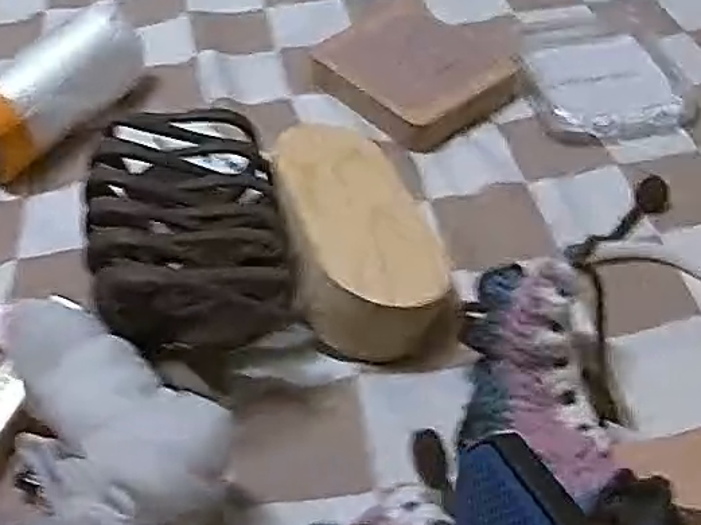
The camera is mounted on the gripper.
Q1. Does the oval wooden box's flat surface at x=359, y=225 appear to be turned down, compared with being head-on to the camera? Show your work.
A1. Normal (right, down, forward): x=0.25, y=-0.72, z=-0.64
Result: No.

